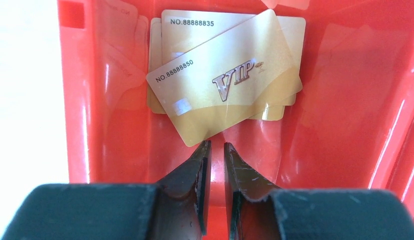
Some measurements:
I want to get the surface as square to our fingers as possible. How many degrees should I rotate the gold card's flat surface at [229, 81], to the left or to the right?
turn it 3 degrees left
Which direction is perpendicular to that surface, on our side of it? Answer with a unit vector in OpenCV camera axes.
x=0.01, y=0.27, z=-0.96
